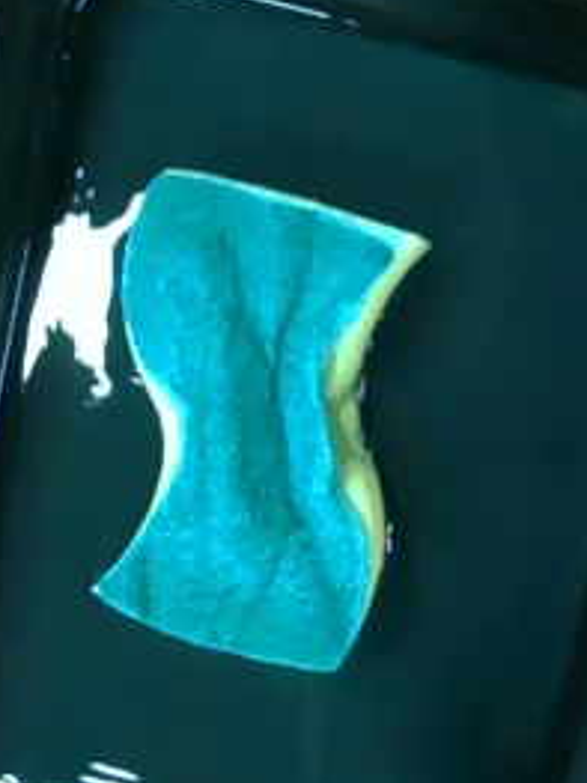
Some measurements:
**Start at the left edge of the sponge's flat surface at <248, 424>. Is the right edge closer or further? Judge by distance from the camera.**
closer

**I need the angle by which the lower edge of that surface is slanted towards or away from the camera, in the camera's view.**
6 deg away from the camera

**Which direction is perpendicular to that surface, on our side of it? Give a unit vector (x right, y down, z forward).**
(-0.10, 0.06, -0.99)

